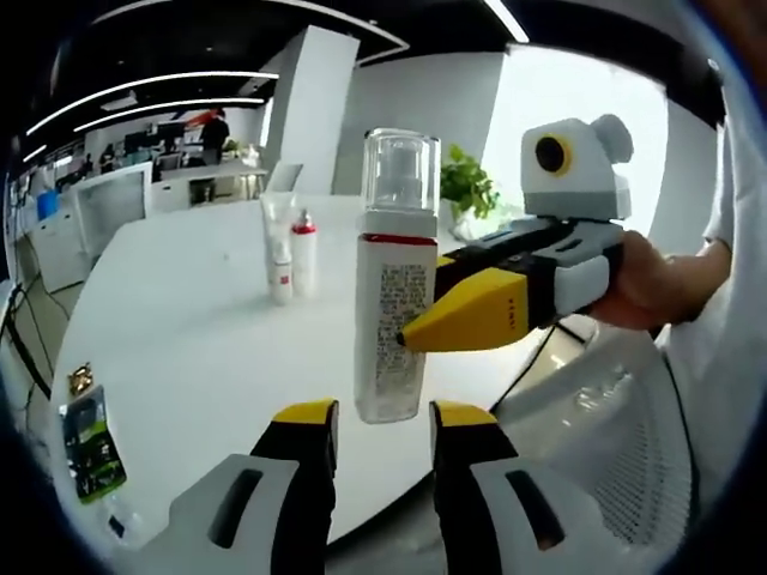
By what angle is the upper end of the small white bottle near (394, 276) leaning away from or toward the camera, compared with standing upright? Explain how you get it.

Ends: upper (405, 130); lower (382, 423)
Axis, lower to upper (right, down, forward): [0.07, -0.98, -0.18]
Up: [0.18, -0.85, -0.49]
Result: Away by 19°

